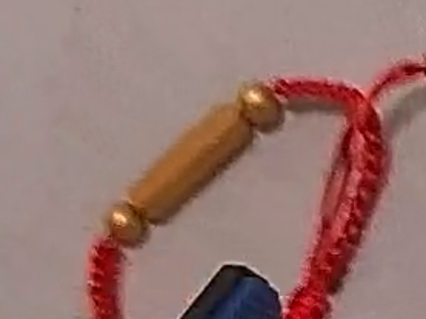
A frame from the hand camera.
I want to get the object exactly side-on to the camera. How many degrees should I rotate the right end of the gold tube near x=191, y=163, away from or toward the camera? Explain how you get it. Ends: right x=245, y=112; left x=137, y=215
Axis, left to right (right, down, forward): [0.74, -0.67, -0.10]
Result: turn it away from the camera by 7 degrees
